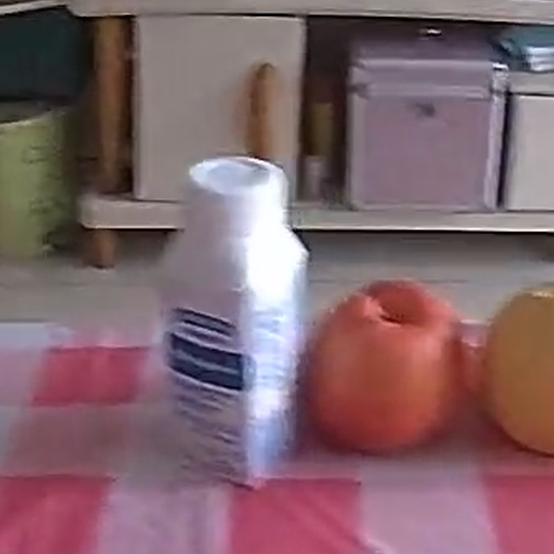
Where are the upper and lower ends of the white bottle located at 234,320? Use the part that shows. 240,156 and 234,485
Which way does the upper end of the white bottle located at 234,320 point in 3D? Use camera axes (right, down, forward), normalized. x=0.03, y=-0.92, z=-0.38
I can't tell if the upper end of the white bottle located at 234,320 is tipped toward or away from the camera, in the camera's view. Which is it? toward
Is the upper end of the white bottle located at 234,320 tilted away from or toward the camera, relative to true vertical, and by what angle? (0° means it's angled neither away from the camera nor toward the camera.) away by 4 degrees
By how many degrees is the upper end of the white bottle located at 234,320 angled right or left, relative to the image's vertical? right by 1 degree
